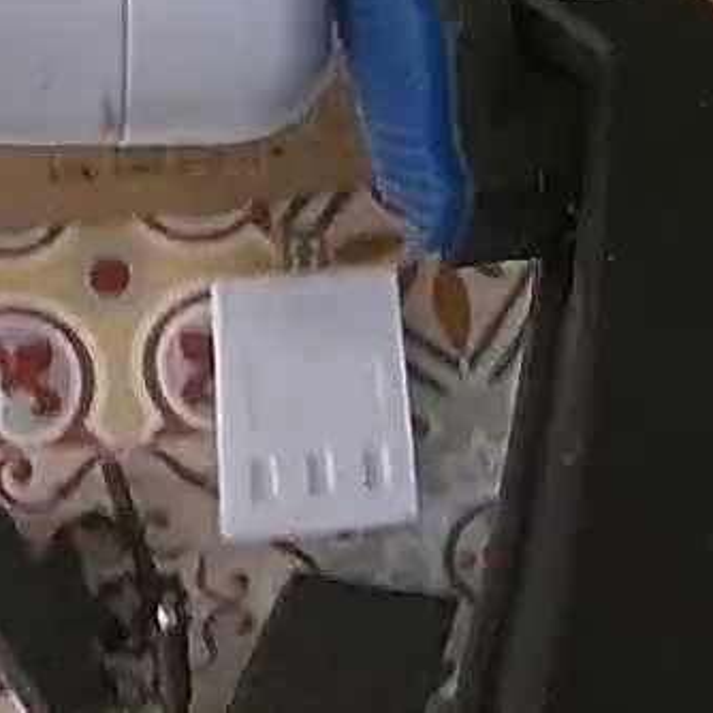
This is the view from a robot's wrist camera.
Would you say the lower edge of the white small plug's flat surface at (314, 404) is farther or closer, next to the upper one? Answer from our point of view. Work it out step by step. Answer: Normal (right, down, forward): (0.20, -0.19, -0.96)
Result: Closer.
